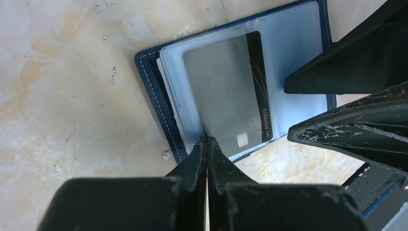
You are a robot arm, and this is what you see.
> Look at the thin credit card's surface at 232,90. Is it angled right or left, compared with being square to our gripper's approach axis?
Right
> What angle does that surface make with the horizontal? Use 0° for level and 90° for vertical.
1°
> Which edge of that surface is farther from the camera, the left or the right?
The right edge
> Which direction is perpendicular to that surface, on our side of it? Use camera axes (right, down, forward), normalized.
x=0.37, y=0.21, z=-0.91
